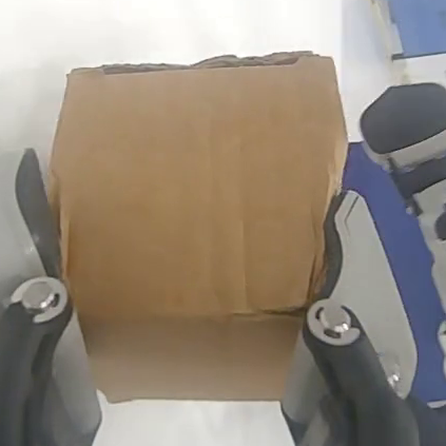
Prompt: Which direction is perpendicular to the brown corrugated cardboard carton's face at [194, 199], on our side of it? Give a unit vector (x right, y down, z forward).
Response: [0.06, -0.28, -0.96]

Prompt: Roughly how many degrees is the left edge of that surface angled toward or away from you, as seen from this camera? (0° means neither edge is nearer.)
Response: 0 deg

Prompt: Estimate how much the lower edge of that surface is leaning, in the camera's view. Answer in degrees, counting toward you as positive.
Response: 19

